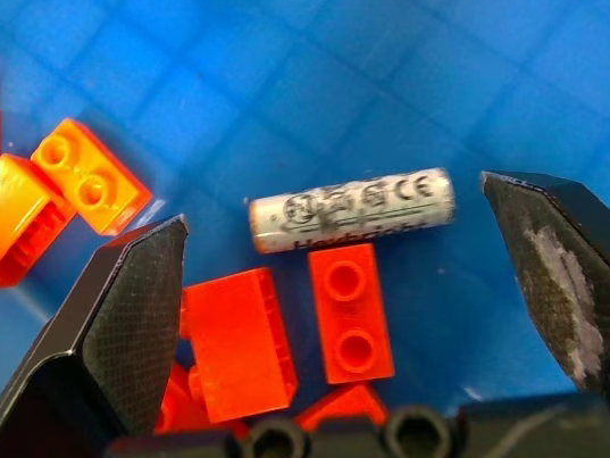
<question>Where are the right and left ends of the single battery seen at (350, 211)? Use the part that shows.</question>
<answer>(454, 194) and (250, 228)</answer>
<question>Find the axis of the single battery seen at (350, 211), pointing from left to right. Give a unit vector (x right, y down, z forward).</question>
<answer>[0.98, -0.17, -0.06]</answer>
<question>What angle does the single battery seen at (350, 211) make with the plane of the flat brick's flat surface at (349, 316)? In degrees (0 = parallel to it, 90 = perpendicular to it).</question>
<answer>3 deg</answer>
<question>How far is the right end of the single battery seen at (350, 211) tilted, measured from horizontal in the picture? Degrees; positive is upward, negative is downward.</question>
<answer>10</answer>
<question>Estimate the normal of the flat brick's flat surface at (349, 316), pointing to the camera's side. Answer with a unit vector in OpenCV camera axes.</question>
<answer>[-0.01, -0.04, -1.00]</answer>
